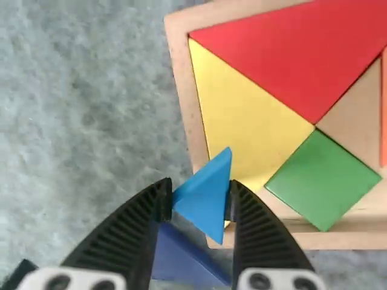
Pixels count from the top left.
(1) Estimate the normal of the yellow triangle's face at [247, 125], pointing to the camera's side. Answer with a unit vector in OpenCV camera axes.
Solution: (-0.34, 0.27, -0.90)
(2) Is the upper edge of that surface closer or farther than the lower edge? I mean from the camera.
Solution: Closer.
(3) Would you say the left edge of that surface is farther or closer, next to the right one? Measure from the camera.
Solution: Farther.
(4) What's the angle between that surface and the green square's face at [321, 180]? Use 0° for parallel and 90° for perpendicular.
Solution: 0 degrees.
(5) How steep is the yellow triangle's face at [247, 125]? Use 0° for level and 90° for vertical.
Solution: 3 degrees.
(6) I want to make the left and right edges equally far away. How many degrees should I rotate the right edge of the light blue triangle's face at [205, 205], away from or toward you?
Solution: Turn it toward me by 4 degrees.
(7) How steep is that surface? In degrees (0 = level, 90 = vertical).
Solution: 24 degrees.
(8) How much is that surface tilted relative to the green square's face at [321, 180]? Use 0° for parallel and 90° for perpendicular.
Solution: 22 degrees.
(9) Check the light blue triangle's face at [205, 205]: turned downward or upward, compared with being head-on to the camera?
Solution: Downward.
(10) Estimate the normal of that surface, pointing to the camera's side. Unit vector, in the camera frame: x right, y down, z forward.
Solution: (0.02, 0.29, -0.96)
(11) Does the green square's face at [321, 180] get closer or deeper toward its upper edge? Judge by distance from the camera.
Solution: Closer.
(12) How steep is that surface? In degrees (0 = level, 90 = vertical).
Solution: 3 degrees.
